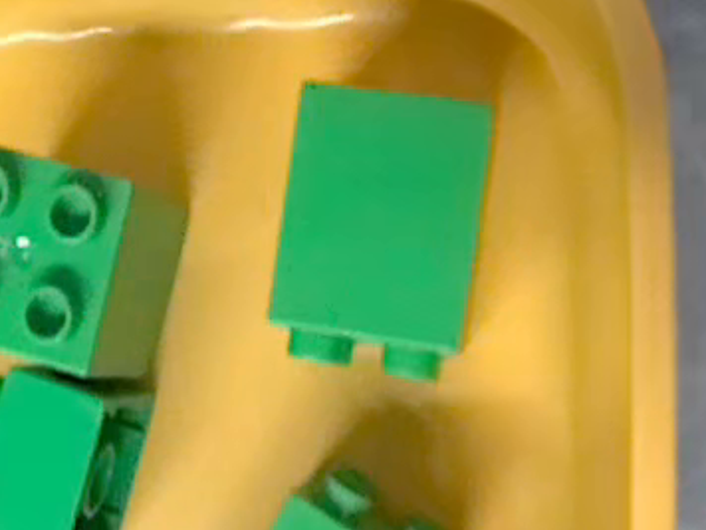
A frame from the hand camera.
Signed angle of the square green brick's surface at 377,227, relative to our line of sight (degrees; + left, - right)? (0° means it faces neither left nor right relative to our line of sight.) 6
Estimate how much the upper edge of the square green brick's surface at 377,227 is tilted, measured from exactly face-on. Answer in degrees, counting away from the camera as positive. 6
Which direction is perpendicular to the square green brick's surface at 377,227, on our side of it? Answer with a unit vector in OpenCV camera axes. x=-0.12, y=-0.07, z=-0.99
